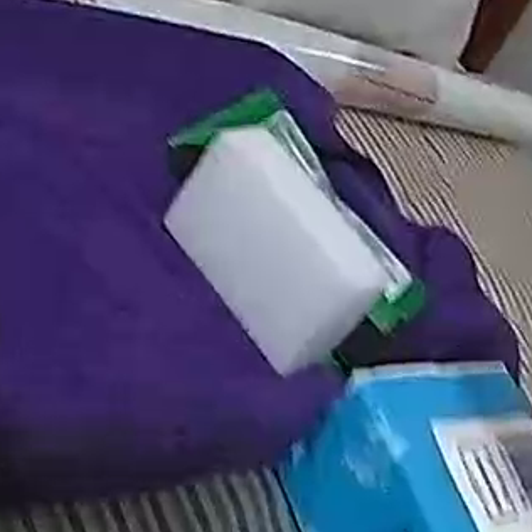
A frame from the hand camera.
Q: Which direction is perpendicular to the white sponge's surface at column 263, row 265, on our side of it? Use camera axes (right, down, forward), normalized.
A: (-0.51, 0.08, -0.85)
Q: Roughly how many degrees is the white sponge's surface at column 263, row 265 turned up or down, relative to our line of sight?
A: 5° down
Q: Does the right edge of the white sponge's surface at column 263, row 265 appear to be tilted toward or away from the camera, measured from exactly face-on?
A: toward the camera
